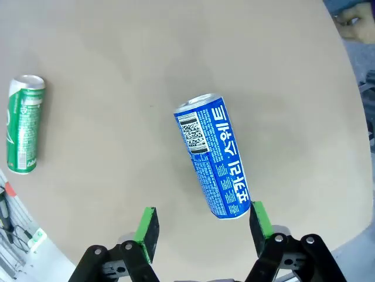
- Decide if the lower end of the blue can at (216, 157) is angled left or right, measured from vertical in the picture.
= right
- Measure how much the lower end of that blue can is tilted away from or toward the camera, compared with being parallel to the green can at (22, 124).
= away from the camera by 4°
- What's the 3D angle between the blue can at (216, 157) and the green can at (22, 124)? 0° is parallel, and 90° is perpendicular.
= 37°
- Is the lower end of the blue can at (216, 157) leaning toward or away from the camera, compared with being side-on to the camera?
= away from the camera
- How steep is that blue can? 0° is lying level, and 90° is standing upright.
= 1°
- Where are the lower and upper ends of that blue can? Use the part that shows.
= (235, 218) and (195, 97)
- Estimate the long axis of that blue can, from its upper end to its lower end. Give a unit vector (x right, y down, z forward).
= (0.34, 0.91, 0.24)
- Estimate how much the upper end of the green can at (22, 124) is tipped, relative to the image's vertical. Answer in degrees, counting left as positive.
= -3
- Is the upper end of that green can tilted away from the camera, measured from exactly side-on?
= nope
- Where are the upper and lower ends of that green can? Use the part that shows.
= (28, 74) and (22, 174)
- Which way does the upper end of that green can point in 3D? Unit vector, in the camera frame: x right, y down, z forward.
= (0.30, -0.92, -0.26)
